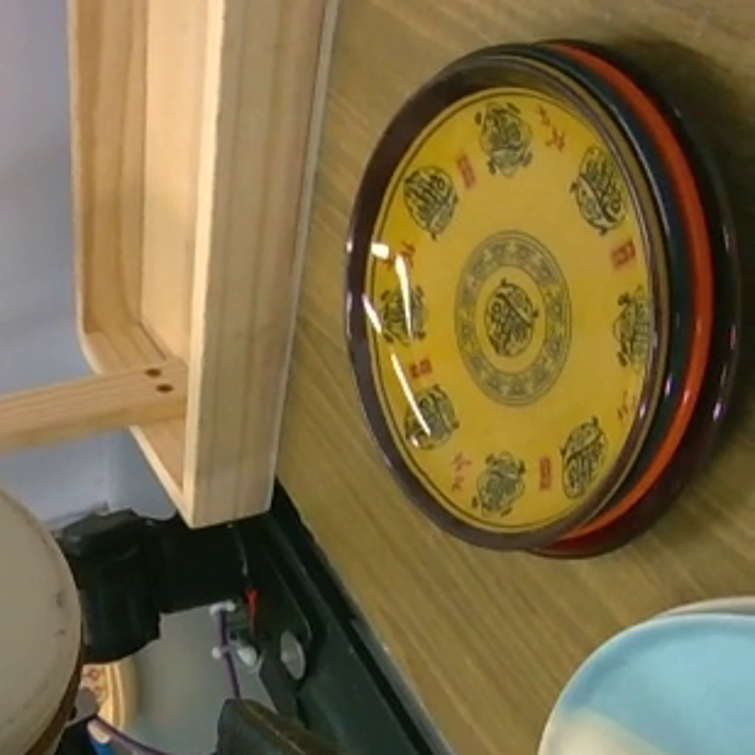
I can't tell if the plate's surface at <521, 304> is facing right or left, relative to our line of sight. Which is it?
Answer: Left
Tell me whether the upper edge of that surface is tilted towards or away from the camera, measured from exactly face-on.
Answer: Towards
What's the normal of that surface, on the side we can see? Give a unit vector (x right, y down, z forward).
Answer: (-0.85, 0.17, -0.50)
